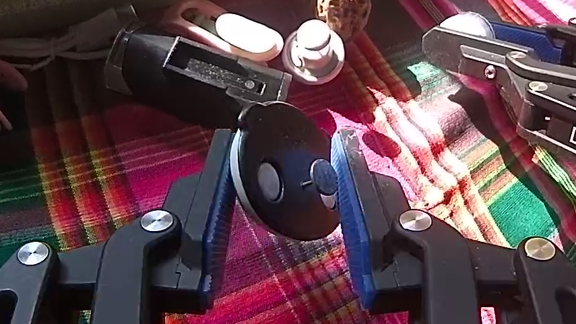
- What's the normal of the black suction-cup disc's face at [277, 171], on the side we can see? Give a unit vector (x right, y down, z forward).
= x=0.63, y=-0.26, z=-0.73
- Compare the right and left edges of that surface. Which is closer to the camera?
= left
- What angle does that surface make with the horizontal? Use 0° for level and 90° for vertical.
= 25°
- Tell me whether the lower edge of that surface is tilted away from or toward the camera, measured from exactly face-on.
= toward
